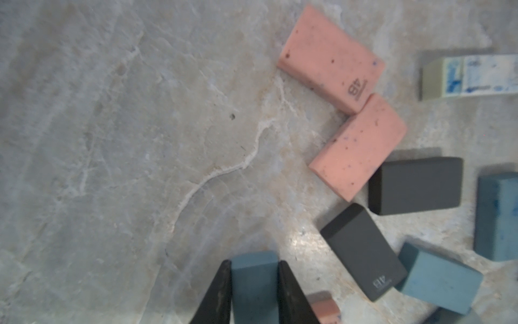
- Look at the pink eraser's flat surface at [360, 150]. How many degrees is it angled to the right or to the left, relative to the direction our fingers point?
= 5 degrees right
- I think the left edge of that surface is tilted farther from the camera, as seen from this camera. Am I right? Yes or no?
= no
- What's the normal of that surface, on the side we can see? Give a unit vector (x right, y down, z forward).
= x=0.10, y=0.12, z=-0.99
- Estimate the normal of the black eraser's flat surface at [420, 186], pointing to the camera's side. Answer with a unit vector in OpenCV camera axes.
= x=0.11, y=0.11, z=-0.99
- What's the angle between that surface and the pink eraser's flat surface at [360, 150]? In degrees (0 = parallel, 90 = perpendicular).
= 1 degree
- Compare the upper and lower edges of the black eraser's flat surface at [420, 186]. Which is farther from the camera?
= lower
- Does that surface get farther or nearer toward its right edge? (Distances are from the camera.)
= farther
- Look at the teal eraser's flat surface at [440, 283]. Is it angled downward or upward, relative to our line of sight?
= down
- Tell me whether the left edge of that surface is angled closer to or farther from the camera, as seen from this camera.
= closer
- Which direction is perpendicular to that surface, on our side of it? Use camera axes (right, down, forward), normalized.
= x=0.10, y=0.10, z=-0.99
